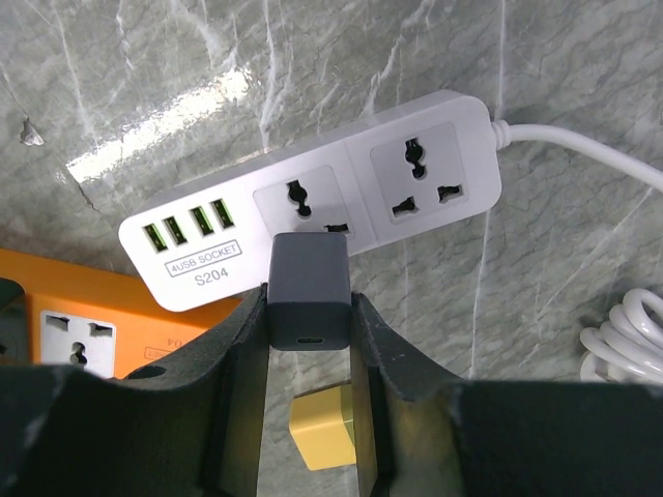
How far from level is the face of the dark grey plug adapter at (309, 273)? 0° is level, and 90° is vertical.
68 degrees
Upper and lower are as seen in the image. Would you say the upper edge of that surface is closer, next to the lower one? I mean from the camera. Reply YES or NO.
NO
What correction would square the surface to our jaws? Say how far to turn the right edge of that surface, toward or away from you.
0 degrees
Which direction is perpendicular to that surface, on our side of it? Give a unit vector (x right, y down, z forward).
(0.01, -0.70, -0.71)
